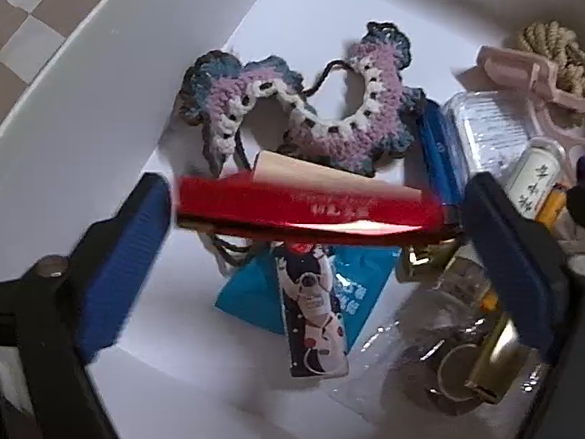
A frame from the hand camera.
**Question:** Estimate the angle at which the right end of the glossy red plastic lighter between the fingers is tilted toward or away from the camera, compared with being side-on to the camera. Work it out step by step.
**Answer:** Ends: right (453, 226); left (176, 197)
Axis, left to right (right, down, forward): [0.99, 0.12, 0.06]
Result: 7 degrees away.

